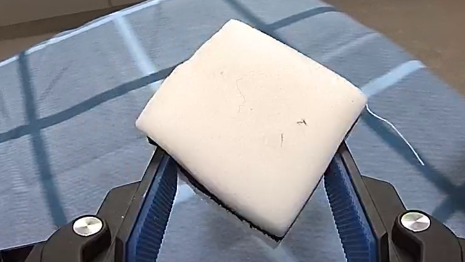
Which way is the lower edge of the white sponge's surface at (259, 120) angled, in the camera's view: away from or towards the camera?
towards
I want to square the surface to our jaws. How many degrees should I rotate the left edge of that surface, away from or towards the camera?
turn it 1° towards the camera
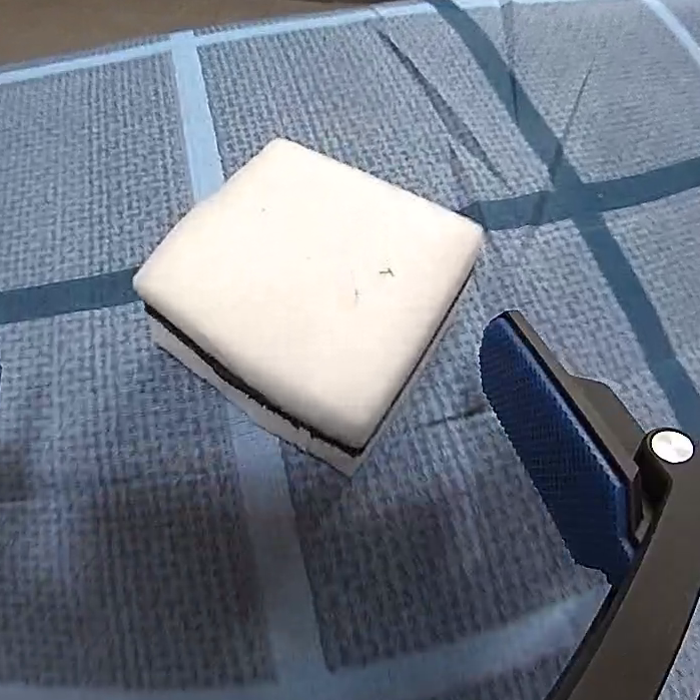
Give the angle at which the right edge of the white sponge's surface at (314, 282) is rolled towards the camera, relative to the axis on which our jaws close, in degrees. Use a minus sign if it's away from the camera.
6
